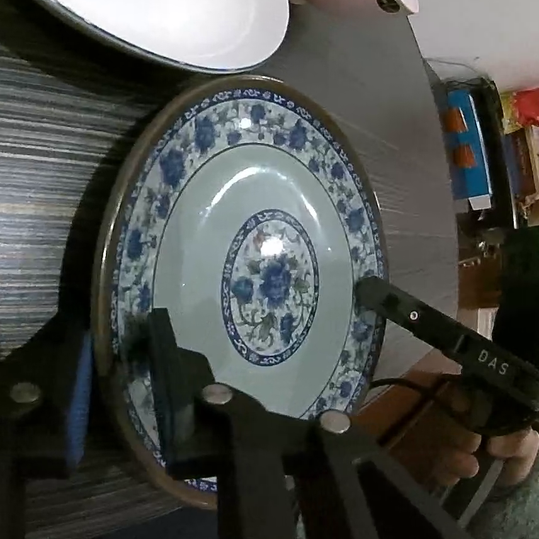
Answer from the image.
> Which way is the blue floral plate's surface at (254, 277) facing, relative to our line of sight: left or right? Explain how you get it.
Normal (right, down, forward): [0.76, 0.00, -0.65]
Result: Right.
